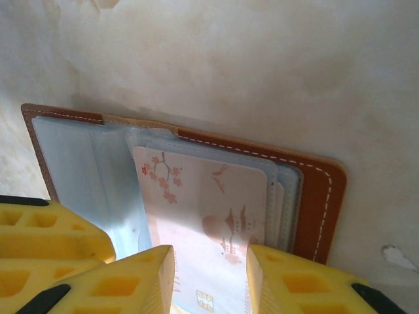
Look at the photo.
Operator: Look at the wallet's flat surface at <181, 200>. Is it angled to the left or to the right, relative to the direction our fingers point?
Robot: left
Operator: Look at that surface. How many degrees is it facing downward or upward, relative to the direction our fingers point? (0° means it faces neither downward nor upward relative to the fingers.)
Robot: 0°
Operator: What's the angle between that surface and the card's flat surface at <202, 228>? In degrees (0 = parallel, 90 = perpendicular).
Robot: 1°
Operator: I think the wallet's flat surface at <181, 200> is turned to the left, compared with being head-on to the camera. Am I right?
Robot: yep
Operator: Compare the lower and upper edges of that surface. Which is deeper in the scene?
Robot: lower
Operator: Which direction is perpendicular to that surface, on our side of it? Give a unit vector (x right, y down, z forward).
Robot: x=-0.48, y=0.38, z=-0.79
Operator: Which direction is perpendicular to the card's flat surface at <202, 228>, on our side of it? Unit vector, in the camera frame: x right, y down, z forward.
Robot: x=-0.48, y=0.40, z=-0.78
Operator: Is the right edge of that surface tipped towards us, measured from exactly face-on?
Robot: yep
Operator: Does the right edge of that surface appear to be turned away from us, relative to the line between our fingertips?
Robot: nope
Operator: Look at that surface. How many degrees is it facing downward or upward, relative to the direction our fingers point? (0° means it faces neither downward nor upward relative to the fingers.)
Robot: 2° down
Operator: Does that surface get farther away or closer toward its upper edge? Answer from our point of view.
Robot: closer
